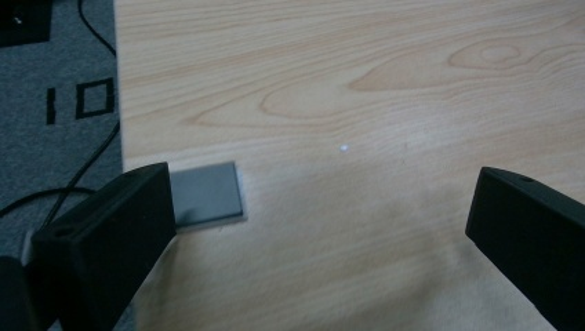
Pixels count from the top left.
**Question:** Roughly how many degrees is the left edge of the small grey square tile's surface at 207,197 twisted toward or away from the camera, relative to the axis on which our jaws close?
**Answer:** 1° toward the camera

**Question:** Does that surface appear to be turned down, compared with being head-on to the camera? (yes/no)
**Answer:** no

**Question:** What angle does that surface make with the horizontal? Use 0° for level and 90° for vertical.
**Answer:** 2°

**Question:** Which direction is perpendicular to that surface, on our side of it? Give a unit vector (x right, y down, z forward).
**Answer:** (0.02, -0.47, -0.88)

